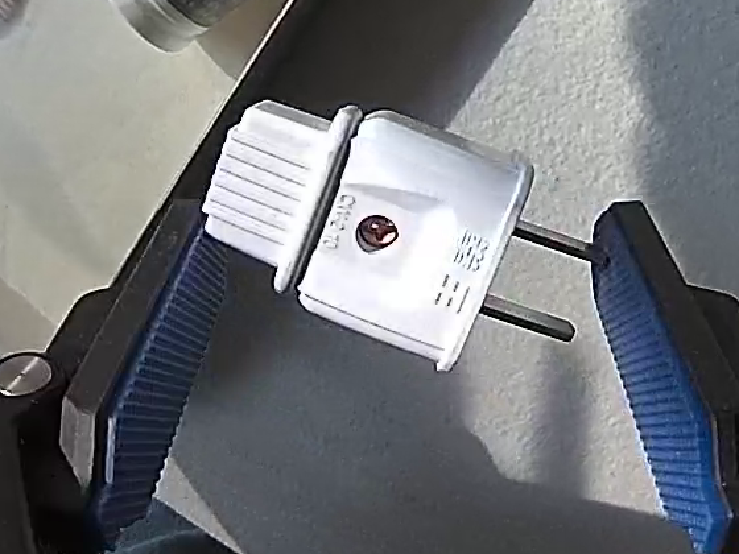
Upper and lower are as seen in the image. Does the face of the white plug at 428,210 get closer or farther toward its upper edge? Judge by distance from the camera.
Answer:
closer
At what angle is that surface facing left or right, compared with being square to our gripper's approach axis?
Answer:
12 degrees left
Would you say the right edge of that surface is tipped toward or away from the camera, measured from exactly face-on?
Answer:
toward
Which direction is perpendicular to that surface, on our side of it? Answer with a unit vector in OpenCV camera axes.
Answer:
(-0.24, 0.27, -0.93)
